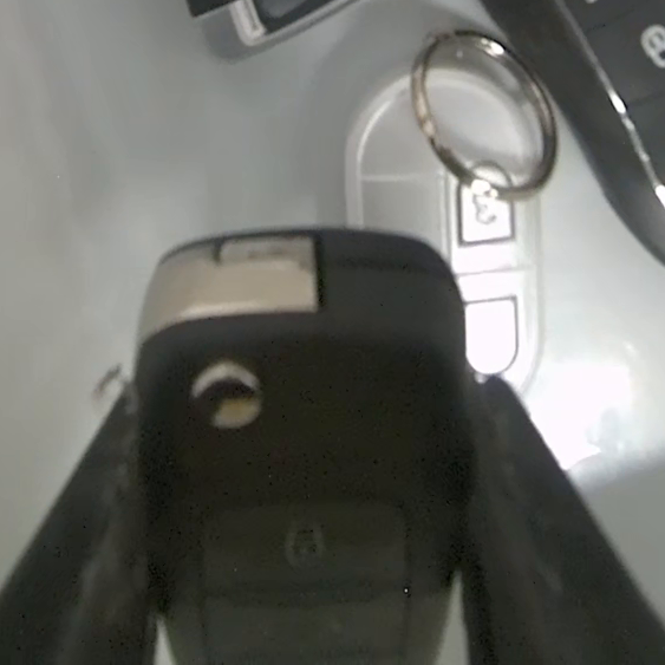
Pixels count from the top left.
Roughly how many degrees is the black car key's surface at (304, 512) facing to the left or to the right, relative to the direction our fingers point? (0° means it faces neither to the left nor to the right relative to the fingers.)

4 degrees to the right

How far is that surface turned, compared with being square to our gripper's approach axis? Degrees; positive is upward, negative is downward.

6

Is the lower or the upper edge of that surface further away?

the lower edge

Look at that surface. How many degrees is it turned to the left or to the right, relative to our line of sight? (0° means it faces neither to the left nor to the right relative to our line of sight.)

6 degrees to the right

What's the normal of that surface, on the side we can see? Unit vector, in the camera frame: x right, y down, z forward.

(0.09, 0.70, -0.71)

